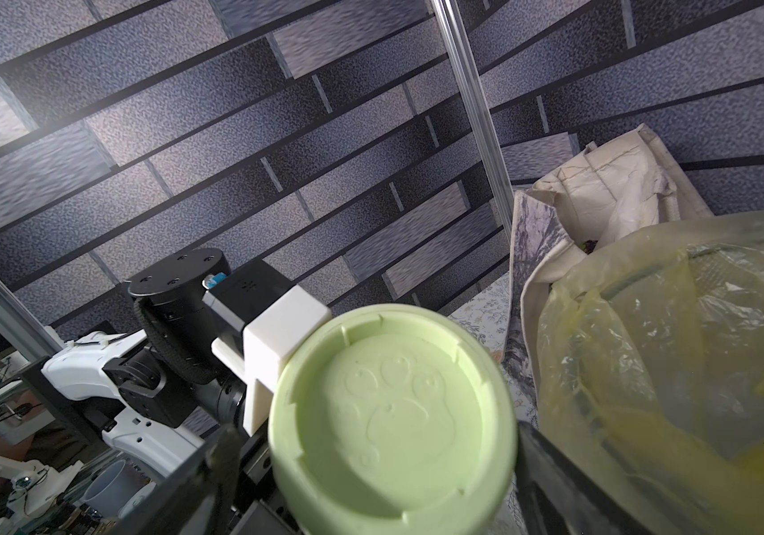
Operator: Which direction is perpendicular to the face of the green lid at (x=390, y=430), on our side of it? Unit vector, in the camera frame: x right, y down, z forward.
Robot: [-0.03, -0.60, -0.80]
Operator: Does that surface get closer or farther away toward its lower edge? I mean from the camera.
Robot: closer
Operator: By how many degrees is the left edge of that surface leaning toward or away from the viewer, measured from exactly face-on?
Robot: 0 degrees
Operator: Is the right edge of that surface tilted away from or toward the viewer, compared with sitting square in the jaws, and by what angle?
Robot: toward by 3 degrees
